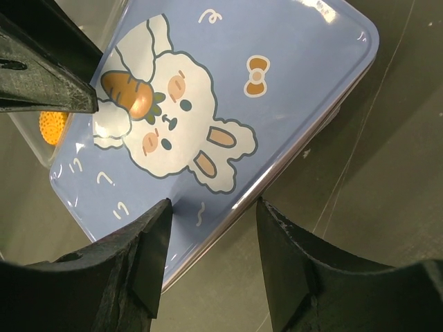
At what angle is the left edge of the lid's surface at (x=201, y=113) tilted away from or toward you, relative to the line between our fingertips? Away by 23°
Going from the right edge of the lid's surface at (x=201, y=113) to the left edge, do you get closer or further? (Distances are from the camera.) Further
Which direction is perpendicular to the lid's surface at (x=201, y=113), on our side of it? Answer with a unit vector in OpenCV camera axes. x=-0.38, y=0.11, z=-0.92
